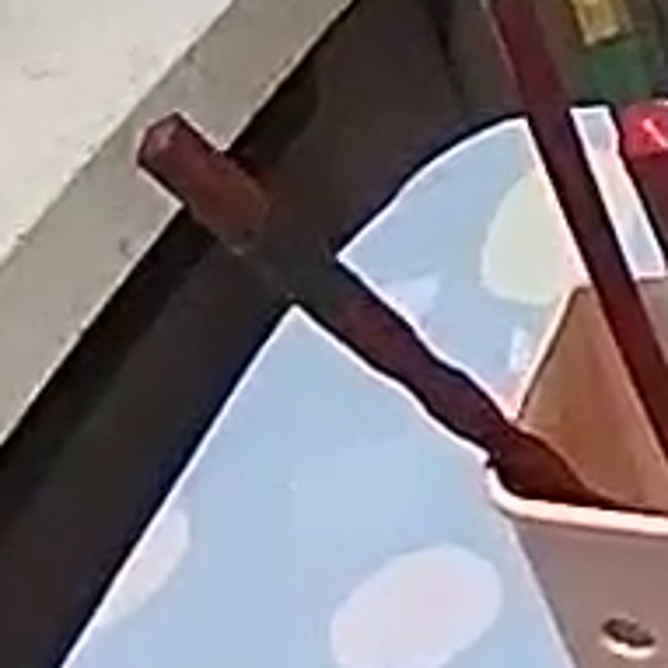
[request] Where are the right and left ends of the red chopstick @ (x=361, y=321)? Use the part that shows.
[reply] (x=582, y=506) and (x=149, y=128)
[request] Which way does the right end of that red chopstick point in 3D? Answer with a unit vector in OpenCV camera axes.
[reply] (0.67, 0.54, 0.52)
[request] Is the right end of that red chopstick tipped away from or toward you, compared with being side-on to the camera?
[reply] away
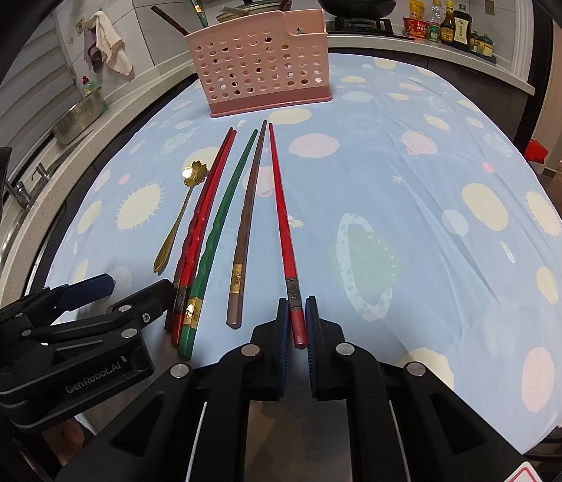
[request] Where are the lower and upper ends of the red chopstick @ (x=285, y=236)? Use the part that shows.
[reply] (x=301, y=348) and (x=270, y=123)
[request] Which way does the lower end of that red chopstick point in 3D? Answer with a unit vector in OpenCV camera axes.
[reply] (0.10, 0.81, -0.58)
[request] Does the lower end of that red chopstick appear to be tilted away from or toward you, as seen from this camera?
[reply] toward
